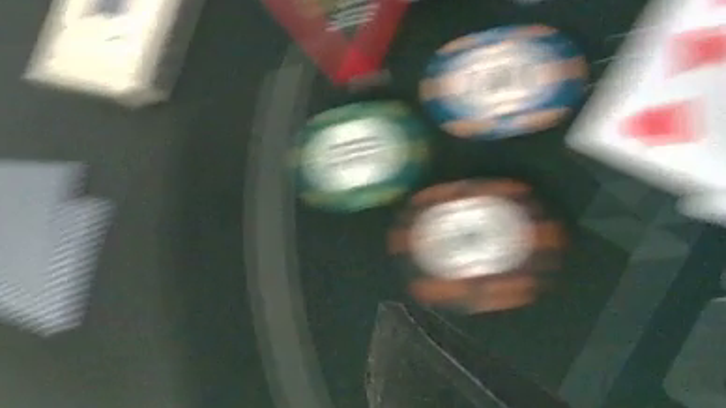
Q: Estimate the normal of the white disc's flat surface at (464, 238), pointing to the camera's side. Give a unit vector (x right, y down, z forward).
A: [-0.26, -0.19, -0.95]
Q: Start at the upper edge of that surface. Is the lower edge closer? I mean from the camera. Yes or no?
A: yes
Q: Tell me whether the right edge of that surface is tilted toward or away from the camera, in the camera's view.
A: toward the camera
